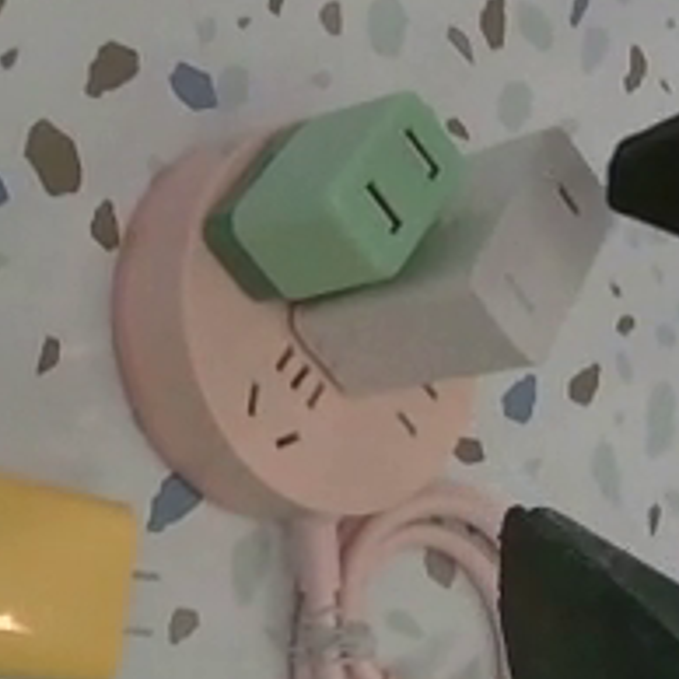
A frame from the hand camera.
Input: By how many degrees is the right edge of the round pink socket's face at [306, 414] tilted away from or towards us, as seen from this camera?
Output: 42 degrees away.
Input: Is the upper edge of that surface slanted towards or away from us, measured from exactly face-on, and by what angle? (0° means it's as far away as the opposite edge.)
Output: 4 degrees away.
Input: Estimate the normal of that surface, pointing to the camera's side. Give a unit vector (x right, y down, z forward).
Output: x=0.68, y=-0.09, z=-0.73
